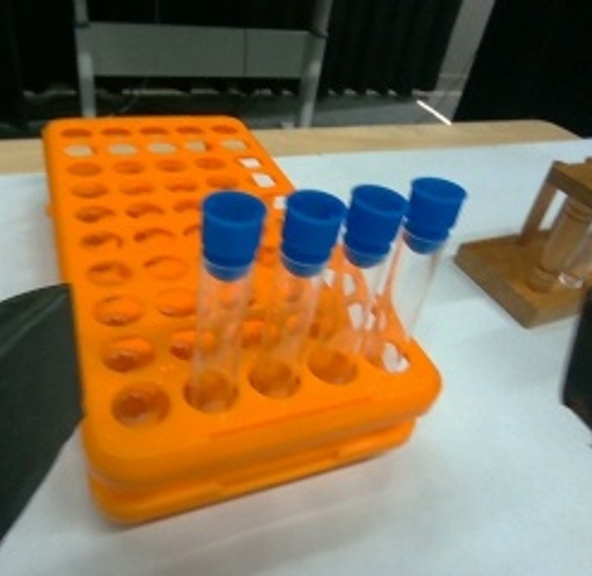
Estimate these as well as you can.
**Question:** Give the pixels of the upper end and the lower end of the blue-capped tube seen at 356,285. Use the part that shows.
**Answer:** 382,187 and 330,382

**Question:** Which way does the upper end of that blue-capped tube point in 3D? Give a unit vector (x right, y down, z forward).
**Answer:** [0.11, -0.72, -0.69]

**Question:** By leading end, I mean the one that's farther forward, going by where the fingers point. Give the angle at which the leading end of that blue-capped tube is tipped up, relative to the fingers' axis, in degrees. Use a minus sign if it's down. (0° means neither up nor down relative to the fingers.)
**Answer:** -65

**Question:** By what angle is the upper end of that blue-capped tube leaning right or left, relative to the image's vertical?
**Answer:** right by 15 degrees

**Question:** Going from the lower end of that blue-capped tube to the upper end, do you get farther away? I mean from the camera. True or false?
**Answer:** false

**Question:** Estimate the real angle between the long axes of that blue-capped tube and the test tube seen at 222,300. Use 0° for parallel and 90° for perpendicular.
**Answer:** 5 degrees

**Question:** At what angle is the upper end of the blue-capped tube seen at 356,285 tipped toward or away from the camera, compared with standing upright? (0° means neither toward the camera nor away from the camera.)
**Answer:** toward the camera by 6 degrees

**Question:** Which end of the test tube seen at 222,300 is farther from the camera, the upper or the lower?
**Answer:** the lower end

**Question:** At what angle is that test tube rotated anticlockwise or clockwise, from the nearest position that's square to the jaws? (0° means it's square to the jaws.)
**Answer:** clockwise by 9 degrees

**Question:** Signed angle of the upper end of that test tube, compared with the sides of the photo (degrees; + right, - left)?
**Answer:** 6

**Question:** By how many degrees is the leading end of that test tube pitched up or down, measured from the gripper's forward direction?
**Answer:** down by 68 degrees

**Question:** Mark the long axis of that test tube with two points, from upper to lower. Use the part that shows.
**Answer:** 234,191 and 210,412

